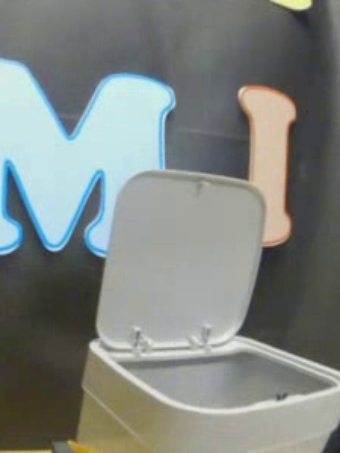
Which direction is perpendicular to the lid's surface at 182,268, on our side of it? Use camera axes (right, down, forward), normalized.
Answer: [0.53, 0.06, -0.85]
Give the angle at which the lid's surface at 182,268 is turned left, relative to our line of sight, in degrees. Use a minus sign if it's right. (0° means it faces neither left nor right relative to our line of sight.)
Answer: -34
